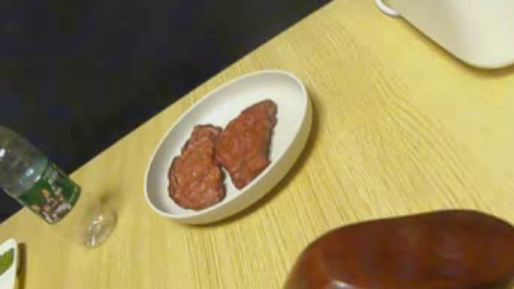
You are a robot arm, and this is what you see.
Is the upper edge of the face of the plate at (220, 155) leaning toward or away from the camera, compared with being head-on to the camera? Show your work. Normal (right, down, forward): [-0.53, -0.60, -0.59]
Result: away from the camera
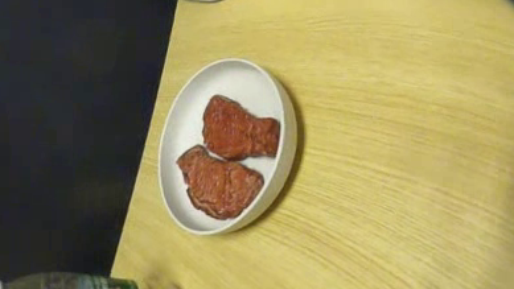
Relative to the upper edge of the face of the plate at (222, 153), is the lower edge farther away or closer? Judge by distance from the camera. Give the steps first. Normal (right, down, forward): [-0.70, -0.26, -0.66]
Result: closer
